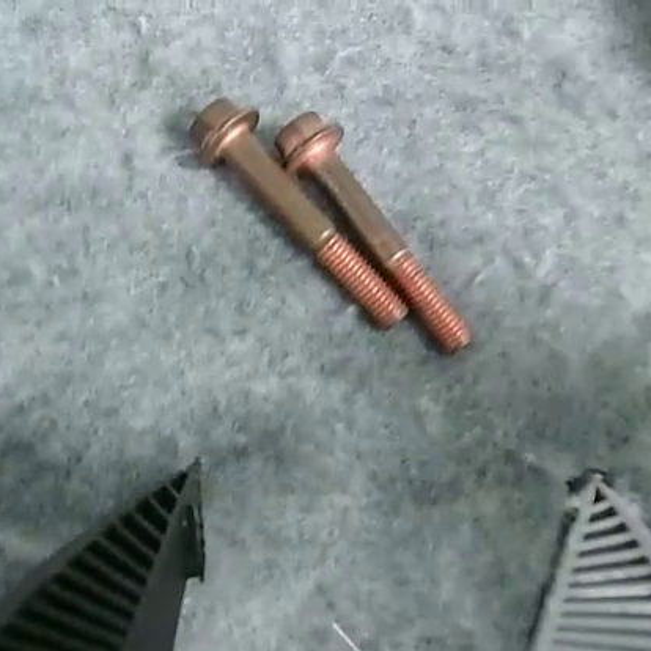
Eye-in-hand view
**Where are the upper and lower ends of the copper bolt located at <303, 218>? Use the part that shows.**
<204, 108> and <397, 322>

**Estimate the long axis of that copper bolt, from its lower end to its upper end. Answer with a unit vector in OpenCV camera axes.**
x=-0.67, y=-0.74, z=0.04

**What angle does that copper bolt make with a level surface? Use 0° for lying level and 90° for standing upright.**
5°

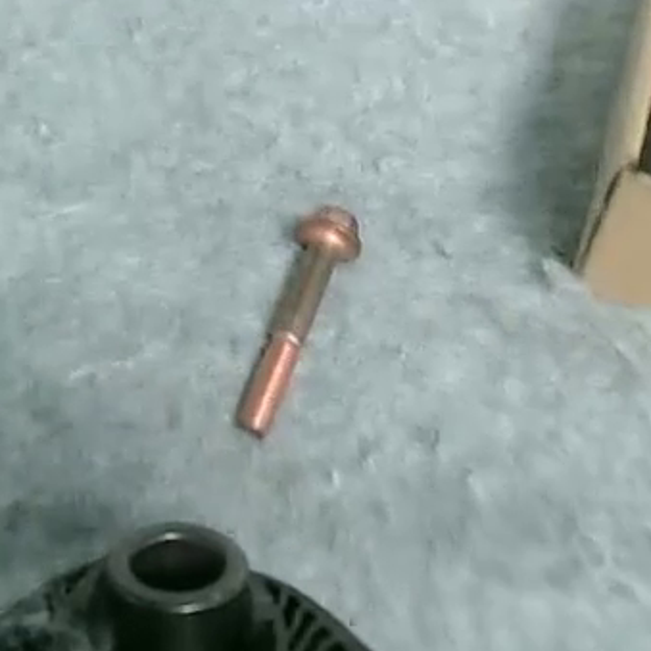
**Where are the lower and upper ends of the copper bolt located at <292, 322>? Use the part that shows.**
<248, 433> and <339, 208>

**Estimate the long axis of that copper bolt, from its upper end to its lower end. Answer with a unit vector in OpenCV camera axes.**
x=-0.28, y=0.77, z=-0.58

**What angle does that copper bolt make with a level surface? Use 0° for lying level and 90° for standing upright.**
2°

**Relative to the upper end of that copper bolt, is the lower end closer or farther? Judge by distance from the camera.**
closer

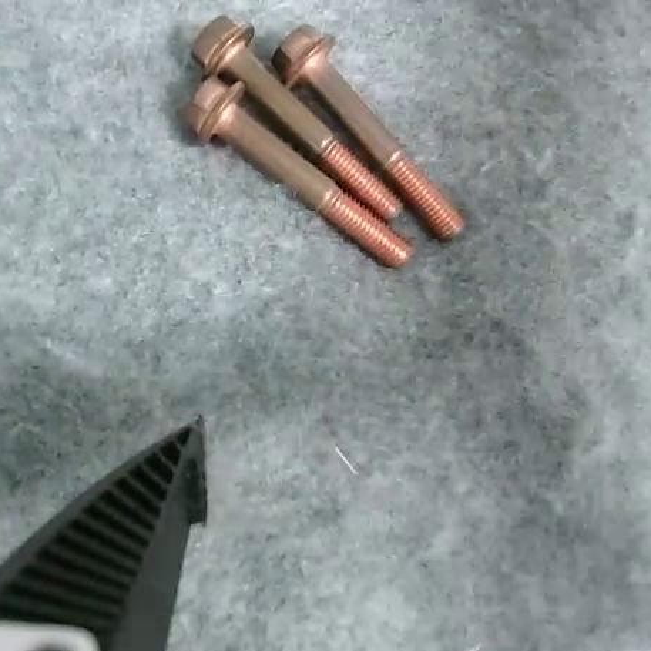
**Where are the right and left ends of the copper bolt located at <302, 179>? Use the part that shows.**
<407, 260> and <194, 94>

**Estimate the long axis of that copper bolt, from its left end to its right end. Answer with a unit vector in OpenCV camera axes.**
x=0.79, y=0.59, z=0.18

